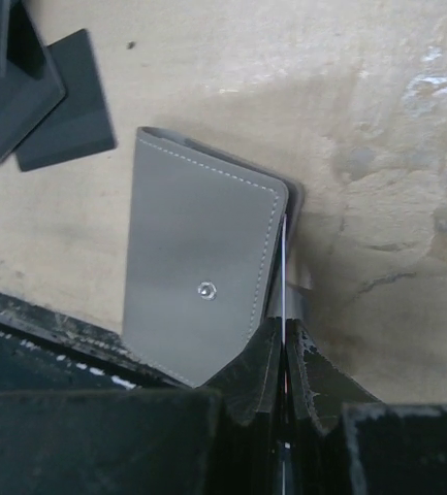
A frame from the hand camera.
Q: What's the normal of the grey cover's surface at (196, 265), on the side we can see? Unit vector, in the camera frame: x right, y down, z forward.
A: [-0.62, 0.18, -0.77]
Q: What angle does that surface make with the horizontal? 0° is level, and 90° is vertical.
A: 5 deg
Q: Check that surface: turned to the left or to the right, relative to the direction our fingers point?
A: to the left
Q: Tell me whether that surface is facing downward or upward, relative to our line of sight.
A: downward
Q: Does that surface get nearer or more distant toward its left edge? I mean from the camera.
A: more distant
